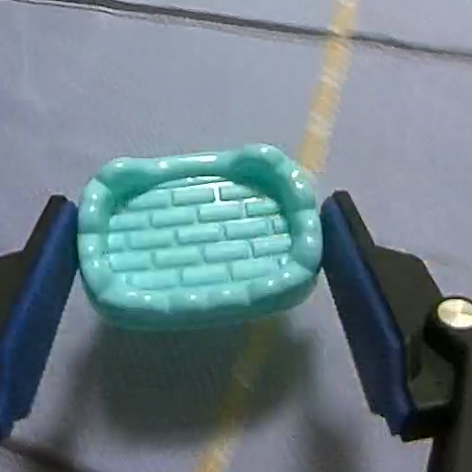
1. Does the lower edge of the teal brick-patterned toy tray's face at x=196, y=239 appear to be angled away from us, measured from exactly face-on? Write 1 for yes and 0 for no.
0
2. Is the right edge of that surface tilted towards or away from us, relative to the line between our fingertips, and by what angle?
4° away
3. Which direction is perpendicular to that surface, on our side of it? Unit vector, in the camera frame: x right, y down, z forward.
(0.12, -0.48, -0.87)
